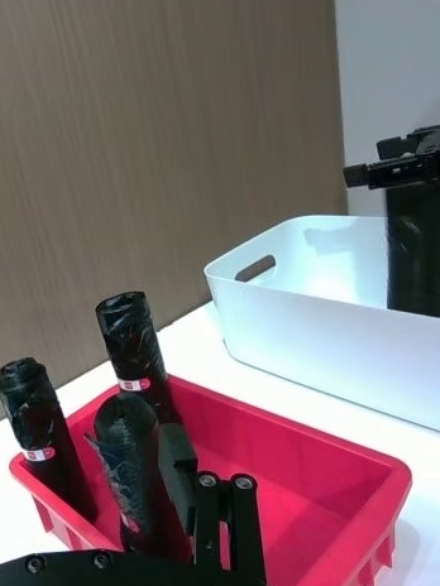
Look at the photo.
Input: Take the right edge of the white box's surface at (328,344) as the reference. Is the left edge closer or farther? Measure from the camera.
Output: Farther.
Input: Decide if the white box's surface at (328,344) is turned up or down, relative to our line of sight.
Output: Down.
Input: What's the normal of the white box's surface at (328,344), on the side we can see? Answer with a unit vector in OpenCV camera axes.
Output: x=-0.64, y=0.49, z=-0.59
